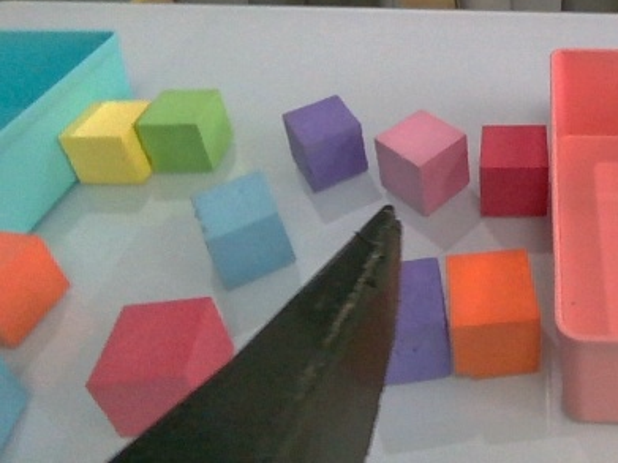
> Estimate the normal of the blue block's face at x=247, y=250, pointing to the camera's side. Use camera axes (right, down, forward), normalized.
[0.35, 0.62, -0.71]
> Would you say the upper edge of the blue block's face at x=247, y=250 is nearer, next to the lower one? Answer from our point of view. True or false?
true
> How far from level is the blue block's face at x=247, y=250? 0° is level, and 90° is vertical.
88°
